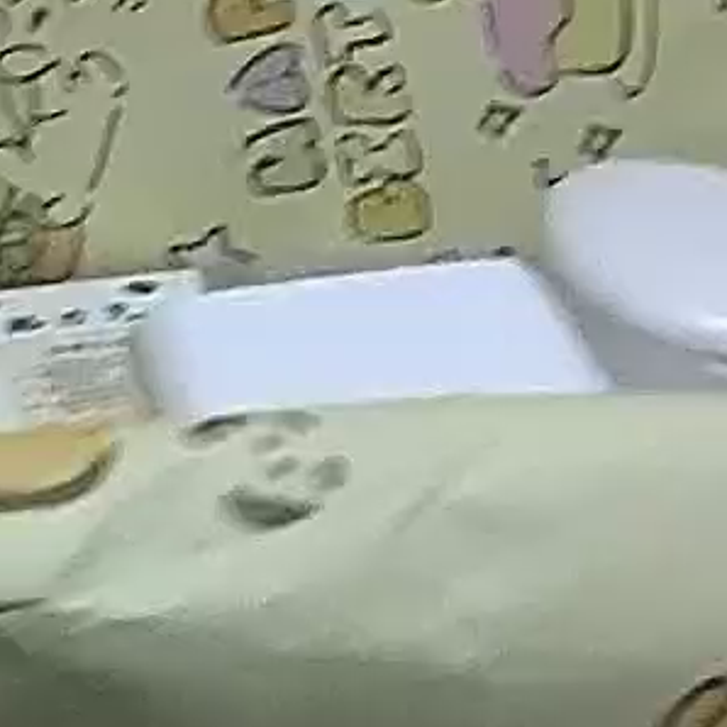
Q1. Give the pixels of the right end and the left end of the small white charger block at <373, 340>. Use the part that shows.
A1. <603, 318> and <143, 368>

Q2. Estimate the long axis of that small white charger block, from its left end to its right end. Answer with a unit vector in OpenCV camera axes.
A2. x=0.95, y=-0.13, z=0.28

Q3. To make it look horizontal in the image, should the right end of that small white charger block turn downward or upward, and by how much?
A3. turn it 6° downward

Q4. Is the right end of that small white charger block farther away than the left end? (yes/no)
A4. yes

